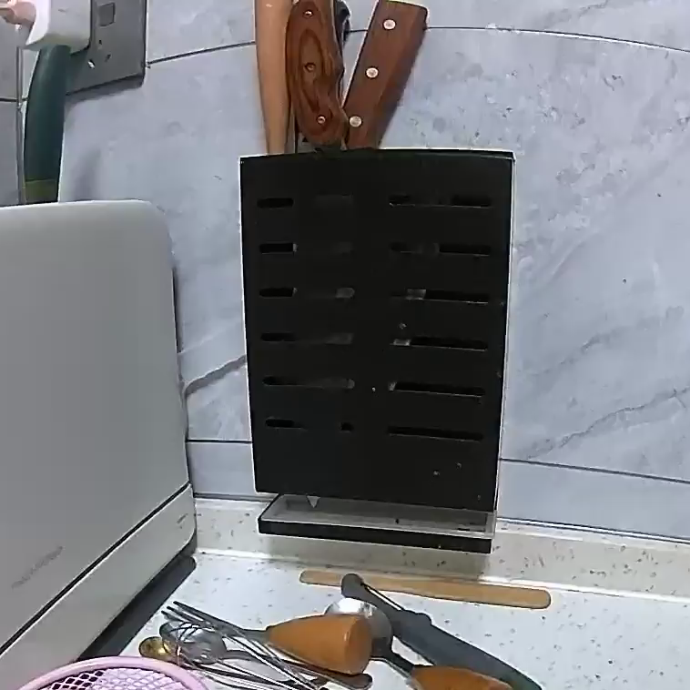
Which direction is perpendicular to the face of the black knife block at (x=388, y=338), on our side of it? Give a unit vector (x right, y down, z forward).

[-0.26, 0.16, -0.95]

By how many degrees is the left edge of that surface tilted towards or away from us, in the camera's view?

Away by 12°.

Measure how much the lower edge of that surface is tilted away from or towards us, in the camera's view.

Away by 9°.

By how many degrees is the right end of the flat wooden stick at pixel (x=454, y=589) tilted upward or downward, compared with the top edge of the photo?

Down by 6°.

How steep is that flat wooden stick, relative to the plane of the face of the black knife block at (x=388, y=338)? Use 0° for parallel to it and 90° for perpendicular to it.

0°.

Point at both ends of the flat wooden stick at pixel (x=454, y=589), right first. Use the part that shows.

(x=551, y=600) and (x=357, y=578)

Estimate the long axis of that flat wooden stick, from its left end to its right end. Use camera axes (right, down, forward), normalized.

[0.97, 0.02, -0.26]

